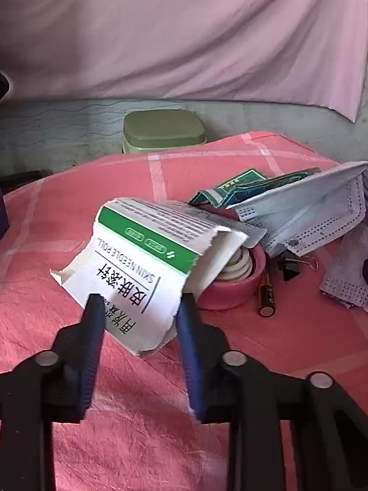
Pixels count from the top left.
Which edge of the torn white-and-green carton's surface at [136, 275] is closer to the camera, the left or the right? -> The right edge.
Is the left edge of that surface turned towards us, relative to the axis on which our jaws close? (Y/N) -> N
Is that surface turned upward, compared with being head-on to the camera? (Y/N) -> Y
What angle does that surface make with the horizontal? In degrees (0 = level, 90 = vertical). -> 41°.
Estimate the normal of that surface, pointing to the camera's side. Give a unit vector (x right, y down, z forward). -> [-0.39, -0.25, -0.89]
